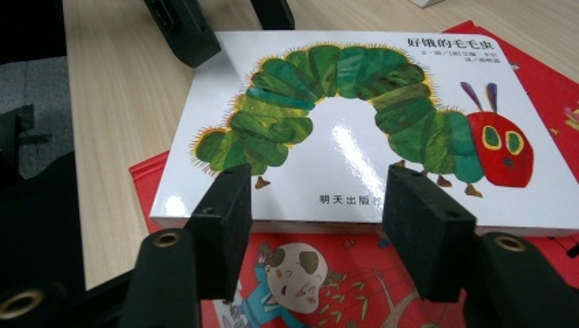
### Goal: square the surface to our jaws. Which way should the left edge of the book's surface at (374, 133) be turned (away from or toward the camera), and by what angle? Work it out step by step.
Normal (right, down, forward): [-0.02, -0.52, -0.85]
Line between the fingertips: [1.00, 0.01, 0.01]
Result: Turn it toward the camera by 2°.

